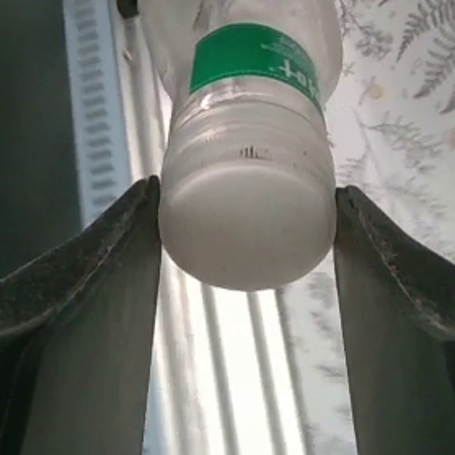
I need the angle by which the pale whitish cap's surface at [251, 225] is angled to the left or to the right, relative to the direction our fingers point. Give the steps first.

Normal (right, down, forward): x=-0.01, y=0.66, z=-0.75
Fingers: x=0.03, y=-0.86, z=0.50
Result: Right by 2 deg.

